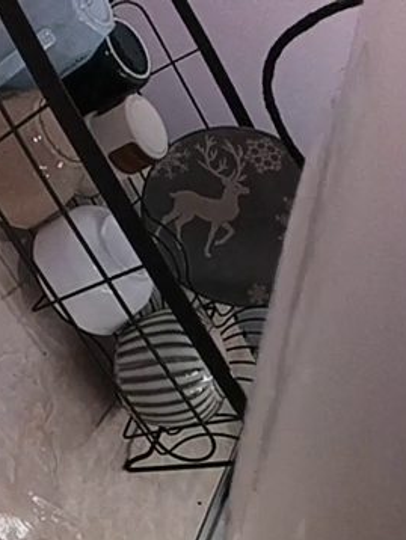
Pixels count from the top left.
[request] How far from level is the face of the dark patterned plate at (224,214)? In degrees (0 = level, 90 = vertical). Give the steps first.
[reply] Normal (right, down, forward): [-0.24, 0.41, -0.88]
Up: [0.84, -0.31, -0.43]
Result: 87°
